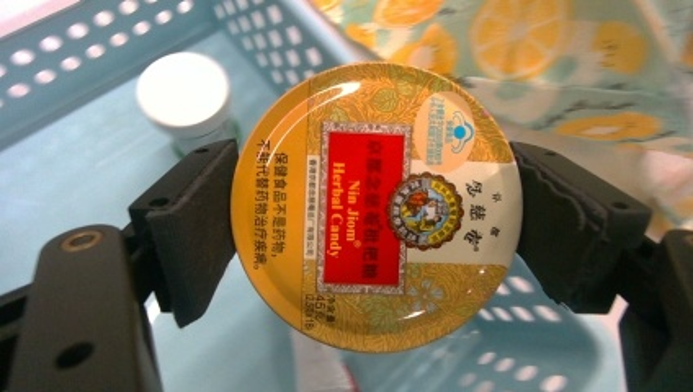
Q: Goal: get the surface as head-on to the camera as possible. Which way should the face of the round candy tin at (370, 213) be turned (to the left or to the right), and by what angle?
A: turn it left by 4 degrees
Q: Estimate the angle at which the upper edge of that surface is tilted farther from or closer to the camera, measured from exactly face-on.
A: closer by 4 degrees
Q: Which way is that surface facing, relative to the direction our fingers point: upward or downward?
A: up
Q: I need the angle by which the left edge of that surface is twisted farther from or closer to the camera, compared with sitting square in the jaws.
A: closer by 1 degree
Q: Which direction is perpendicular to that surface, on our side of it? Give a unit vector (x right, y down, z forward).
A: (0.01, 0.03, -1.00)
